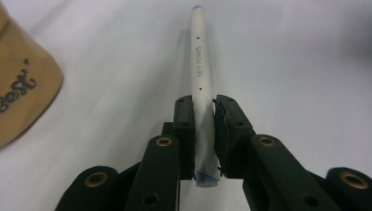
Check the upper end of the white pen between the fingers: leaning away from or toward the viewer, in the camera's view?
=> Away
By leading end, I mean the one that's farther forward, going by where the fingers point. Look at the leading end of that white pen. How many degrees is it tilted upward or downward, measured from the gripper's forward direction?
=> Up by 42 deg
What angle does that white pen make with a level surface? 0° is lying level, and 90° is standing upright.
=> 4 deg
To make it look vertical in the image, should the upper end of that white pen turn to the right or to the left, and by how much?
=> Turn it right by 4 deg
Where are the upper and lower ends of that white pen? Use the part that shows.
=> (197, 5) and (209, 187)
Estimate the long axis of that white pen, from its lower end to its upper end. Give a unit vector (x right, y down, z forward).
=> (-0.01, -0.86, 0.51)
